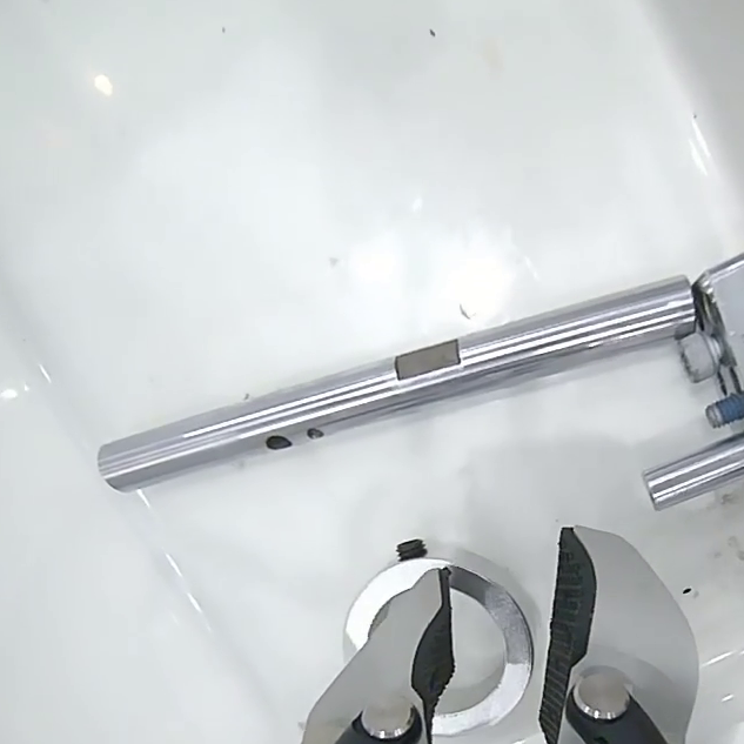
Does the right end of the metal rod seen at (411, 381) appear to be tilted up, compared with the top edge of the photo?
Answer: Yep
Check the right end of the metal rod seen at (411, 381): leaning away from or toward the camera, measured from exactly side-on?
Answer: Toward
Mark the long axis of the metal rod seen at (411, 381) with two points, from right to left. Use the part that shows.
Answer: (694, 304) and (100, 472)
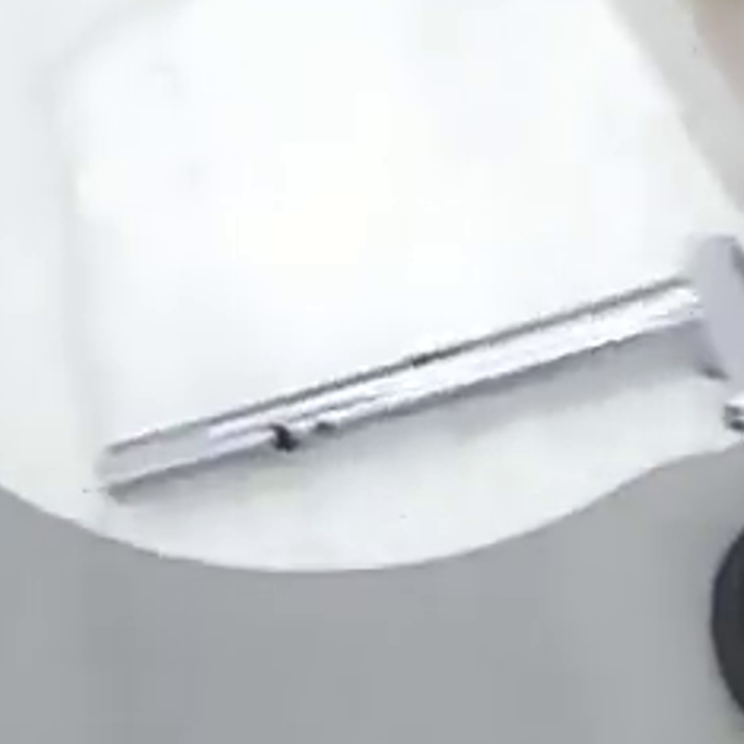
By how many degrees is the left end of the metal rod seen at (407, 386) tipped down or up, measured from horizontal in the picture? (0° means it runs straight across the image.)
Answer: 16 deg down
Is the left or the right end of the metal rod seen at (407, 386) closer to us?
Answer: Right
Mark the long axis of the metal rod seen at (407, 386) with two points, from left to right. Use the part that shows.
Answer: (101, 474) and (699, 299)
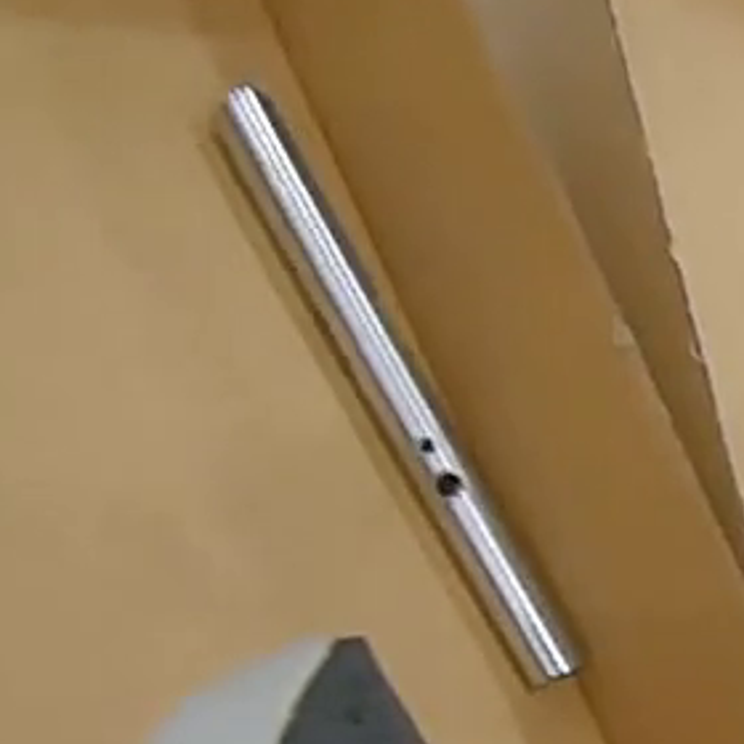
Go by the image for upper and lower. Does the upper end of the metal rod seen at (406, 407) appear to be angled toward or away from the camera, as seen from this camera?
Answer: Away
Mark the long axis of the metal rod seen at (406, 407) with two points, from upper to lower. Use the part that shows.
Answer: (234, 88) and (557, 680)
